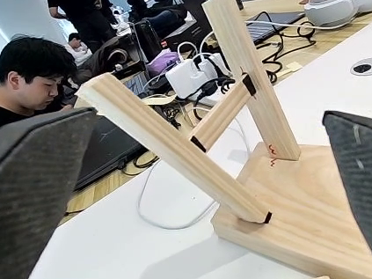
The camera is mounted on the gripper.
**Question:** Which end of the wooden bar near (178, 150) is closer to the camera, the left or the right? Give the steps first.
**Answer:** Ends: right (265, 222); left (90, 78)
Axis, left to right (right, down, forward): x=0.65, y=0.56, z=0.51
Result: The left end.

